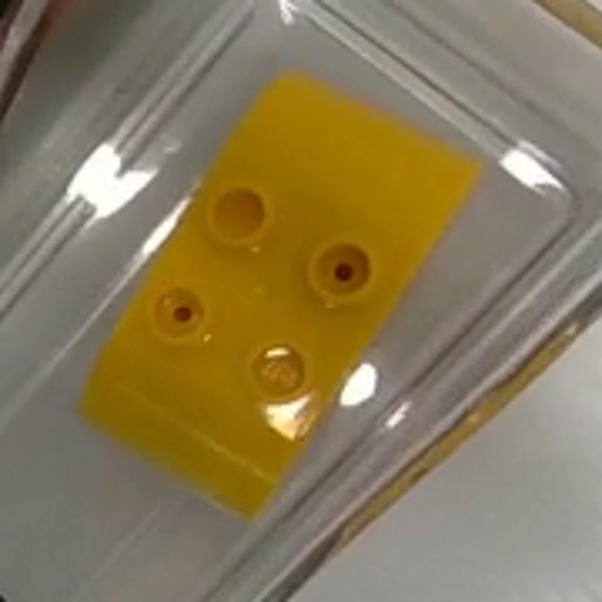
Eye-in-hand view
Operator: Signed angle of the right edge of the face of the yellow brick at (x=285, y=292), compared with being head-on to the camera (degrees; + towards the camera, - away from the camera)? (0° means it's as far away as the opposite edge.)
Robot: 5
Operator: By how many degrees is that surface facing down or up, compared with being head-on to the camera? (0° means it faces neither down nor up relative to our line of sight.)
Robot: 5 deg up
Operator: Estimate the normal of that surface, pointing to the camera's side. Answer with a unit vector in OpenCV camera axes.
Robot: (-0.07, -0.08, -0.99)
